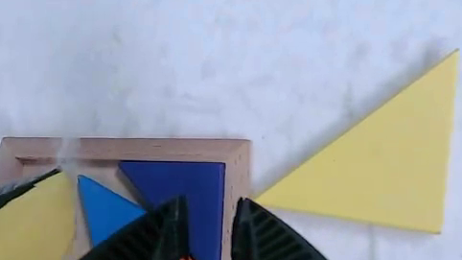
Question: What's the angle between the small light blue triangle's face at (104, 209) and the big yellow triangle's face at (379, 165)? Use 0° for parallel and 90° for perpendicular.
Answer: 2 deg

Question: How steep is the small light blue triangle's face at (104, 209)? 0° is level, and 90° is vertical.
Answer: 4 deg

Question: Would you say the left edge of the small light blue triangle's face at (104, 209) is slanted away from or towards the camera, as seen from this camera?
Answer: away

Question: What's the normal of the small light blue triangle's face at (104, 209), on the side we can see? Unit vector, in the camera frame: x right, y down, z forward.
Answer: [-0.14, -0.22, -0.97]

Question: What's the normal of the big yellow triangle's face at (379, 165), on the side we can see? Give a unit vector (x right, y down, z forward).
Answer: [-0.14, -0.18, -0.97]

